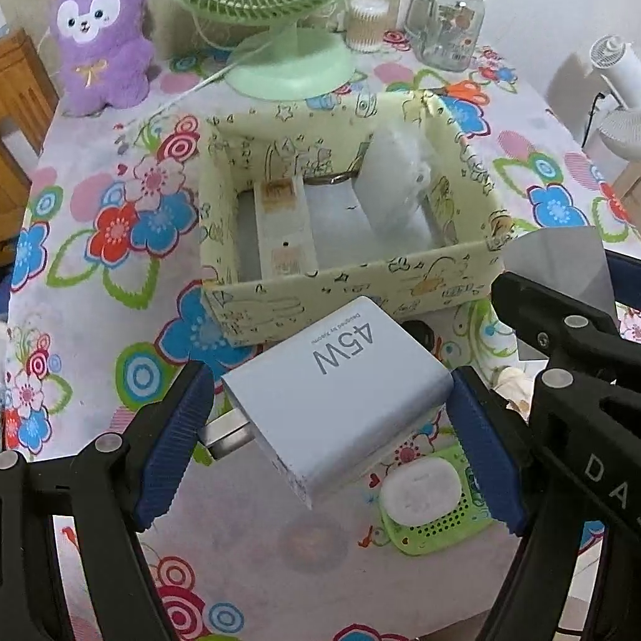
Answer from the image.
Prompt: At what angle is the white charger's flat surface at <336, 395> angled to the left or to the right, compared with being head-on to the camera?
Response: Right by 4 degrees

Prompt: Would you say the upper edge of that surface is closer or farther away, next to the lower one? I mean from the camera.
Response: Farther away

